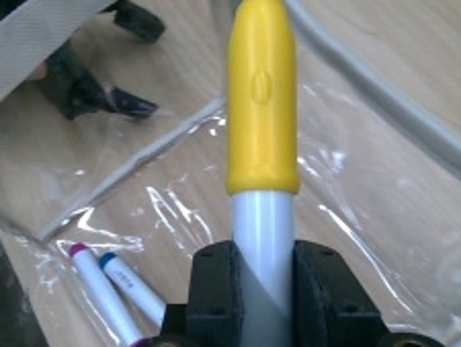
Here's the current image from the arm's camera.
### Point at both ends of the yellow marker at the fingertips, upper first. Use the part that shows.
(262, 0) and (264, 193)

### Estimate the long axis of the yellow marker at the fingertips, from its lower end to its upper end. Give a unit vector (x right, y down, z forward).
(-0.01, -0.98, 0.20)

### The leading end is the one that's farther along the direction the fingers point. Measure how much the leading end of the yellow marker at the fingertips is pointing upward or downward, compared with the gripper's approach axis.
up by 70 degrees

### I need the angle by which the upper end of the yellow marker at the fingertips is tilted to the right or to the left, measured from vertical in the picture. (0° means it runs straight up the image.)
left by 1 degree

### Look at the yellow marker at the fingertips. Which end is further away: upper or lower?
upper

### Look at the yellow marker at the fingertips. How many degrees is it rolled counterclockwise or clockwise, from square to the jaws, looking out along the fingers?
CCW by 1 degree

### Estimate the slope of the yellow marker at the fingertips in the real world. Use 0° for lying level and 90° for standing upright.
16 degrees

